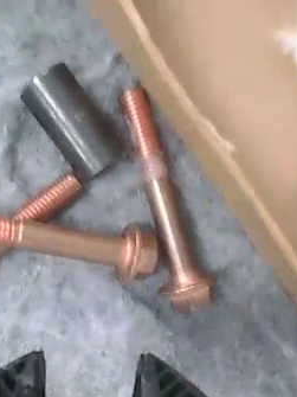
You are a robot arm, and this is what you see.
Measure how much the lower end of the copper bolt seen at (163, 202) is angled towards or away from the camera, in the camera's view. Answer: 5° towards.
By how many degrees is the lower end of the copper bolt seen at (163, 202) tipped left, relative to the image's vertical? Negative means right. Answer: -16
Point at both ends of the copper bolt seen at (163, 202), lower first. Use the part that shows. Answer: (195, 310) and (131, 88)
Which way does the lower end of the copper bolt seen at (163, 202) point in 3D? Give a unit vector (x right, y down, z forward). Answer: (0.29, 0.95, -0.10)
